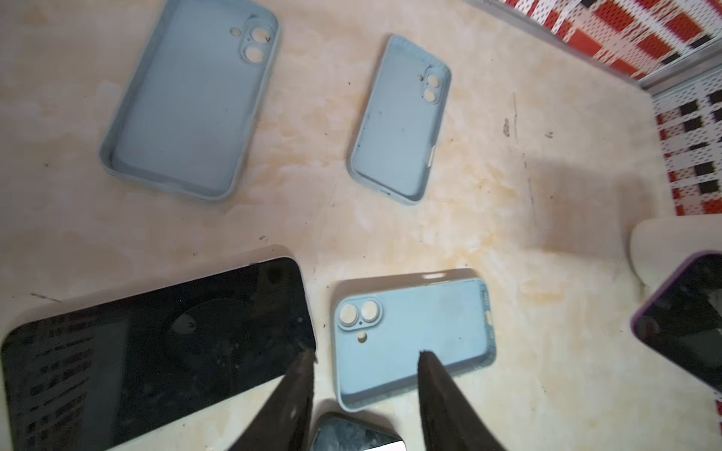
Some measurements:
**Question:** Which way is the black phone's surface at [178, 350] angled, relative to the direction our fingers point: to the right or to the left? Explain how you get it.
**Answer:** Normal (right, down, forward): (0.33, -0.16, -0.93)
Fingers: (0.01, -0.46, 0.89)
Result: Right.

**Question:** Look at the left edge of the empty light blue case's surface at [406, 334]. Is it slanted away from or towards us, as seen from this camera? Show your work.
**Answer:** Normal (right, down, forward): (0.34, -0.16, -0.92)
Result: Towards.

